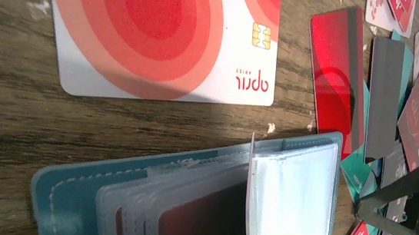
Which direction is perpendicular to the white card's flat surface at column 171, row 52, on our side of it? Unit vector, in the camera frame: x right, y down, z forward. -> x=0.63, y=0.05, z=-0.77
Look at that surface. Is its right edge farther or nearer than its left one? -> Farther.
